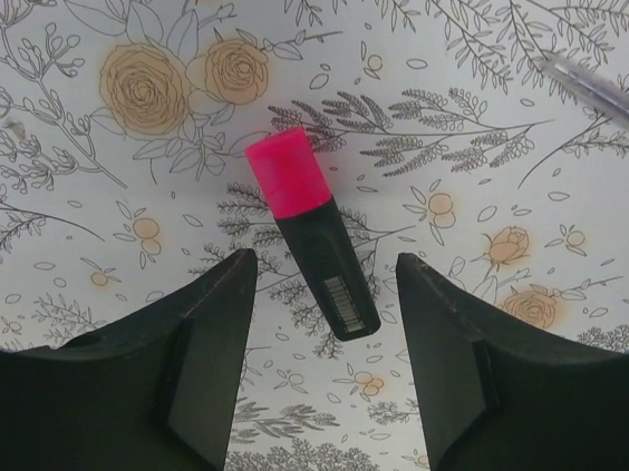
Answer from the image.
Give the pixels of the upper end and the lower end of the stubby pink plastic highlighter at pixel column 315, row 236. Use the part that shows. column 271, row 136 and column 360, row 338
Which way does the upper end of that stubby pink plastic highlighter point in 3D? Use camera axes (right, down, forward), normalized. (-0.37, -0.84, -0.41)
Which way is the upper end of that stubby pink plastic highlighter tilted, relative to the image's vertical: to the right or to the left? left
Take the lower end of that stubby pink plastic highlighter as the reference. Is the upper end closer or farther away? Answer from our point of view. closer
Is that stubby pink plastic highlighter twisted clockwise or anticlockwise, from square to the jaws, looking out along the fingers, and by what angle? anticlockwise by 23 deg
